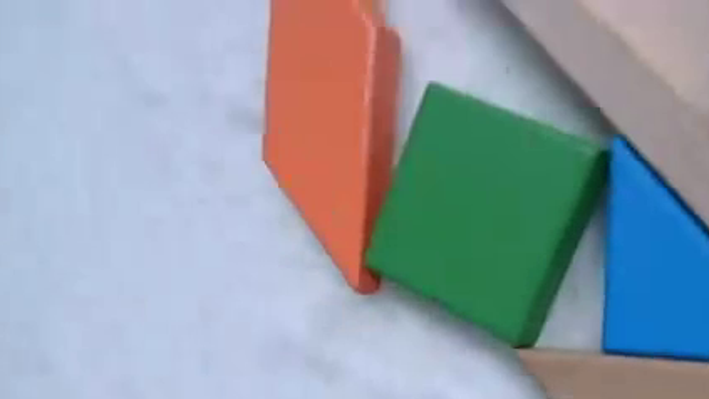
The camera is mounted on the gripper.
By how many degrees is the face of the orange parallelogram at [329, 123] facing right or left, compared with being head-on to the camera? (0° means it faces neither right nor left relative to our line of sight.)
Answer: left by 44 degrees
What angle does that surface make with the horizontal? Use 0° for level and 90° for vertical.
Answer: 9 degrees
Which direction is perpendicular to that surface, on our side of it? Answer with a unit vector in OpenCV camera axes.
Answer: [-0.67, -0.06, -0.74]
